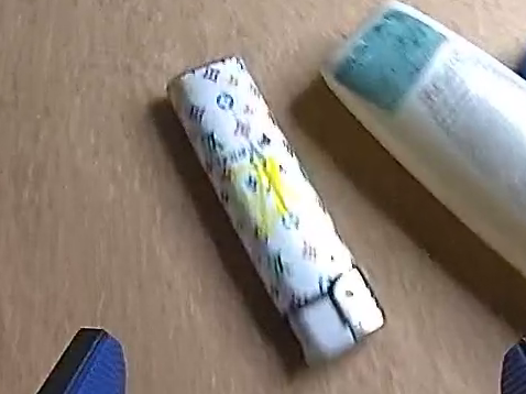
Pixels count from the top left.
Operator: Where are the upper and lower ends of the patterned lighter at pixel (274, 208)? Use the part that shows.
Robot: (200, 62) and (350, 353)
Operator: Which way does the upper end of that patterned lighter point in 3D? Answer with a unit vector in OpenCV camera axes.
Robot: [-0.44, -0.86, 0.24]
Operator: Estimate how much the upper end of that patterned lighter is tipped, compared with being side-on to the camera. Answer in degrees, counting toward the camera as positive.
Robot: -13
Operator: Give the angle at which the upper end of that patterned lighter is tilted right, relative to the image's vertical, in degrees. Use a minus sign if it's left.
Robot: -27
